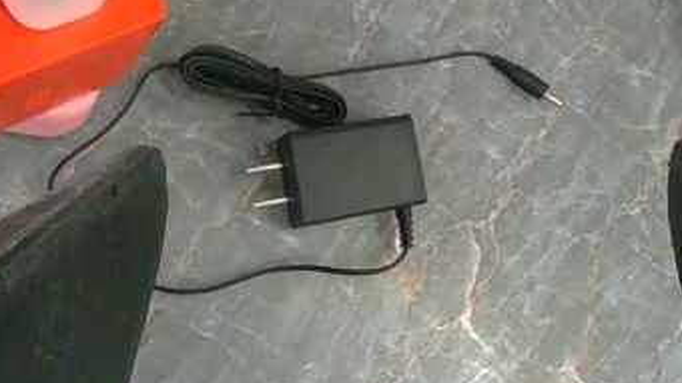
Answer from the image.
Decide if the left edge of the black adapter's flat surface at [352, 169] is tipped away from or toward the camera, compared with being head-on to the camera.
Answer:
toward
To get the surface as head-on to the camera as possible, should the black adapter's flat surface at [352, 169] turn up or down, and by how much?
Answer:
turn it down by 5 degrees
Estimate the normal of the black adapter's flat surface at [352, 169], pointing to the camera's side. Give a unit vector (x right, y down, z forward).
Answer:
[0.24, -0.06, -0.97]
